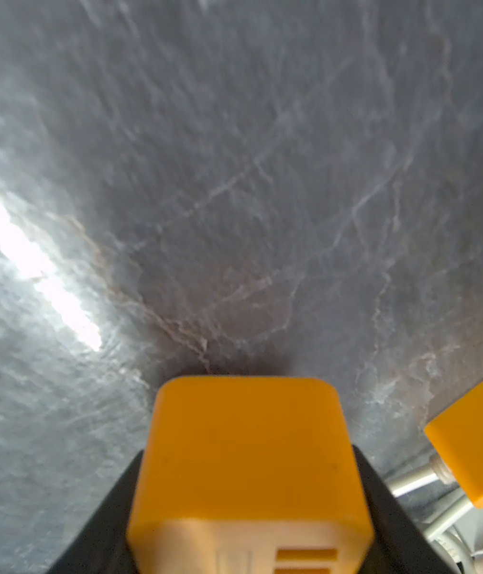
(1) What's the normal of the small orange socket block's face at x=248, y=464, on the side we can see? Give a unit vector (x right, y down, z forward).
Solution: (0.06, -0.75, -0.66)
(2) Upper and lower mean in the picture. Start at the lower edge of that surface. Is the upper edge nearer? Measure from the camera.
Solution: No
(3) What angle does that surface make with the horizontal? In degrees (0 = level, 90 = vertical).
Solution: 87 degrees
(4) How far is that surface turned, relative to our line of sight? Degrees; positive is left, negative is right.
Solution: -5
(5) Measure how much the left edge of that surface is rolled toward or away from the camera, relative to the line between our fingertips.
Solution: 3 degrees toward the camera
